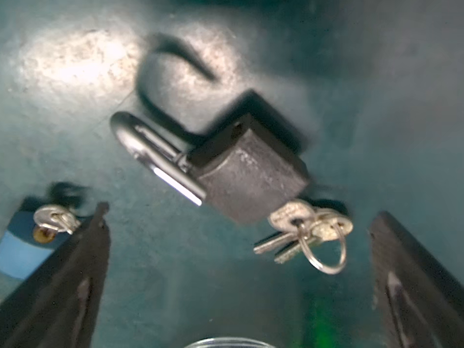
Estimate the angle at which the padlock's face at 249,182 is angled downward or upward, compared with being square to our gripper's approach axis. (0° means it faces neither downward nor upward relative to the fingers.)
2 degrees down
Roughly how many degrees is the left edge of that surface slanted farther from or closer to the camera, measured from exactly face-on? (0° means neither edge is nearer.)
3 degrees closer
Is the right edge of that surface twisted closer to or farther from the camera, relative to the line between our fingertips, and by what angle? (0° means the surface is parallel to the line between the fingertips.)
0 degrees
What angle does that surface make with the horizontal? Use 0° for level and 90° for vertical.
1 degree
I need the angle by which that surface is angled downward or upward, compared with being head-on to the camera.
50 degrees down
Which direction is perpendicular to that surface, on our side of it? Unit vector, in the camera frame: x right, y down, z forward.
[0.00, 0.76, -0.65]
